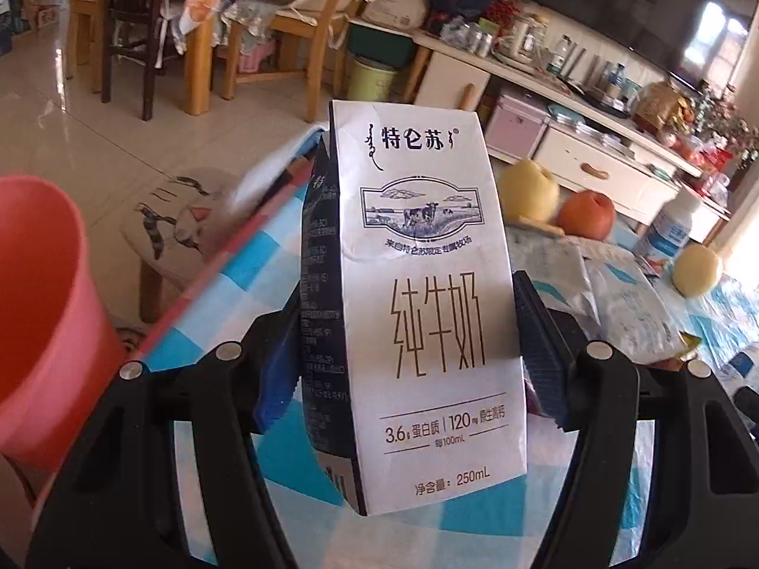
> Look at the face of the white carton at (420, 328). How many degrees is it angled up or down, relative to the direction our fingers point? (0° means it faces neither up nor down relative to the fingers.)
up by 35°
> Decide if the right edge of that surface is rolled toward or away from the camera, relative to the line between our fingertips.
away
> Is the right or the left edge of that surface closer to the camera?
left
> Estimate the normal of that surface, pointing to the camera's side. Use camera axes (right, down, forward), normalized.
x=0.25, y=-0.07, z=-0.97
